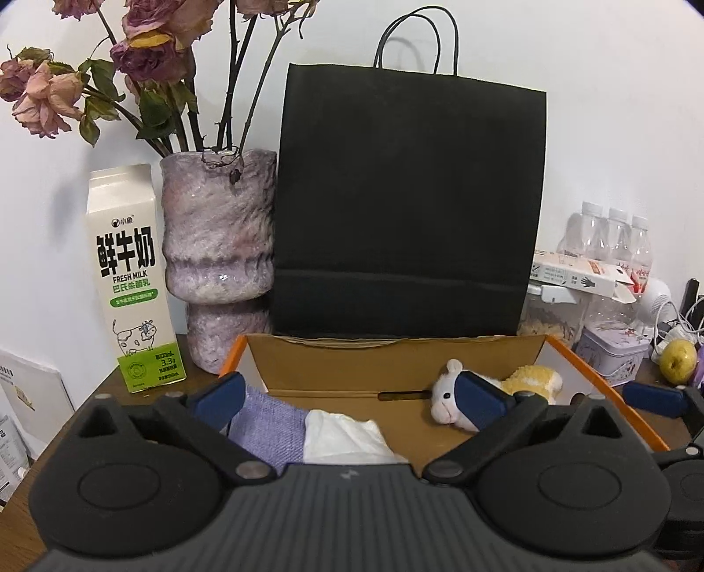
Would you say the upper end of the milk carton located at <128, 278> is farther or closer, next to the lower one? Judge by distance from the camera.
closer
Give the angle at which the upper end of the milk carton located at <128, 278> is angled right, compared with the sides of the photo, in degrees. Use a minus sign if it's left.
-10
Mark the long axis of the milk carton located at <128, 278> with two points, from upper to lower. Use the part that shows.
<117, 167> and <154, 387>
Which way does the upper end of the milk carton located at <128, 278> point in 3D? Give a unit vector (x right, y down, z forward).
[0.01, -0.95, -0.31]
